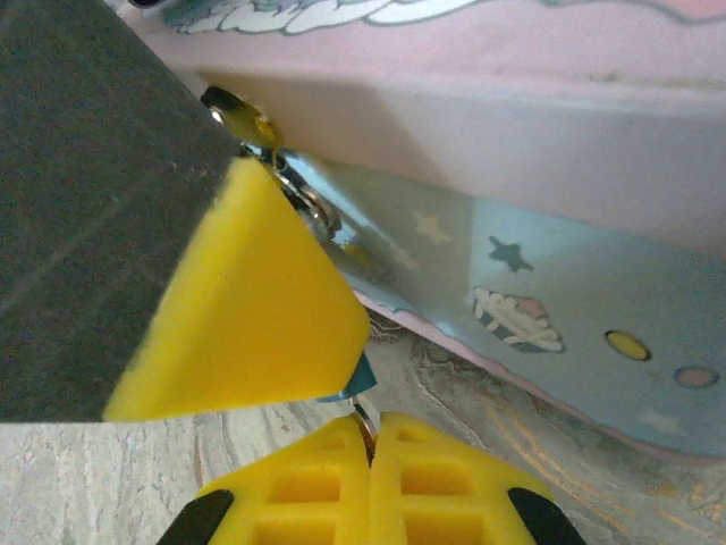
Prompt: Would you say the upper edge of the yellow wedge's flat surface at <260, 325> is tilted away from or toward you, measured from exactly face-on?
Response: toward me

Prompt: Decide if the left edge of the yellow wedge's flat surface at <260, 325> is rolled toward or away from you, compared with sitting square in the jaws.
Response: toward me

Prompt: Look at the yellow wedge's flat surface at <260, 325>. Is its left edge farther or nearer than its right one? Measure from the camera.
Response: nearer

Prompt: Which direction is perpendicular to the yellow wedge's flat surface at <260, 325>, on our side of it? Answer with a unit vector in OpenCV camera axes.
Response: x=0.78, y=0.22, z=-0.58

